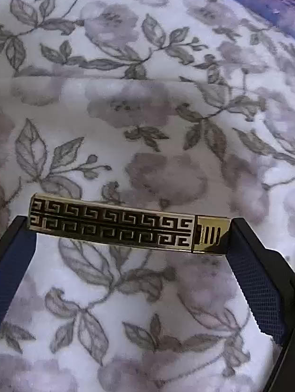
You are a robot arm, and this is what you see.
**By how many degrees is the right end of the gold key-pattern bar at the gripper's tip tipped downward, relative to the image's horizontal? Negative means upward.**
7

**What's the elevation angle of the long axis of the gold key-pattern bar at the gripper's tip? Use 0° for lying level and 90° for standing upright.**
5°

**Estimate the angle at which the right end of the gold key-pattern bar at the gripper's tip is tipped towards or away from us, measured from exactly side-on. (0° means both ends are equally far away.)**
5° away

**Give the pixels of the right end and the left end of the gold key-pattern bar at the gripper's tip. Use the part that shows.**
(228, 237) and (29, 211)

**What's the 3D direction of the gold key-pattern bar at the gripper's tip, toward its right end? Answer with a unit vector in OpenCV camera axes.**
[0.98, 0.13, 0.13]

